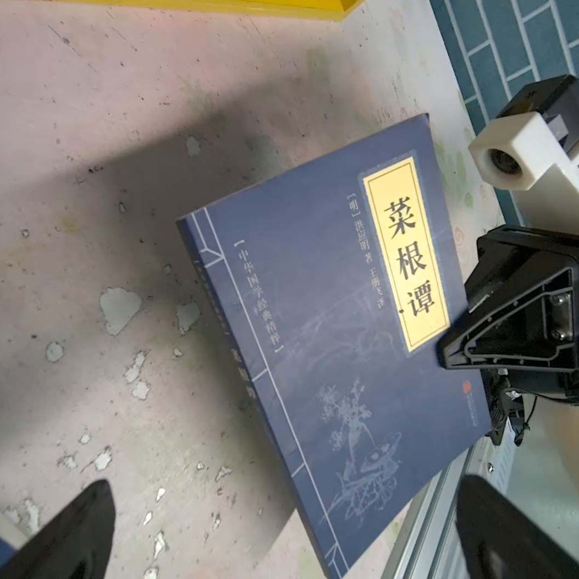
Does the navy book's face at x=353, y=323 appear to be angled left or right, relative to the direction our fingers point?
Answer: right
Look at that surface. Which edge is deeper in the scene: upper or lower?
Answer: lower
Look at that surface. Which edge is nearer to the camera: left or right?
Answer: left
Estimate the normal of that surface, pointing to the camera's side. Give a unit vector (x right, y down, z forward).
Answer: [0.44, 0.13, -0.89]
